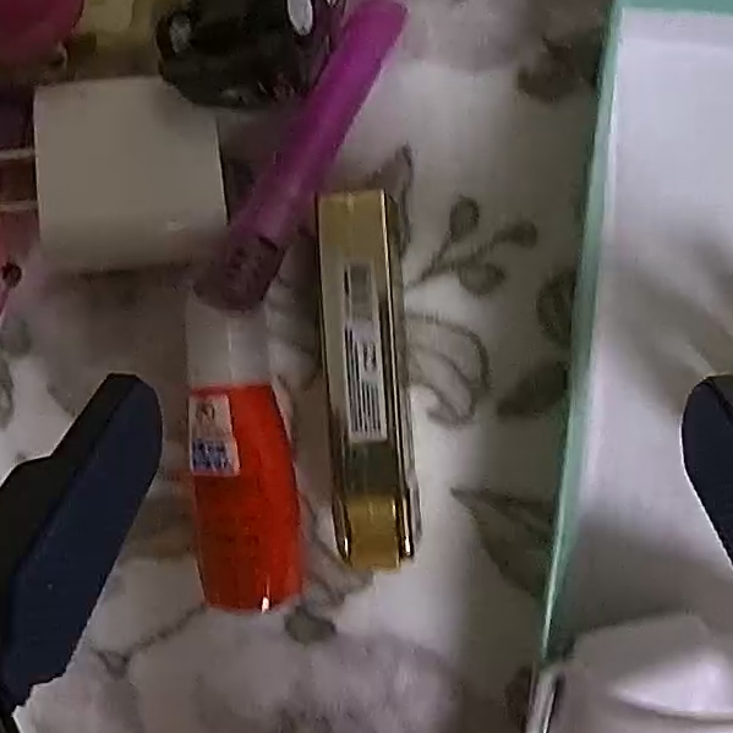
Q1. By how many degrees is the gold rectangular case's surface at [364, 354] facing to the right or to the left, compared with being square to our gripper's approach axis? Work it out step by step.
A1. Normal (right, down, forward): [-0.17, 0.04, -0.98]
Fingers: [0.06, -0.48, 0.87]
Result: to the left by 7°

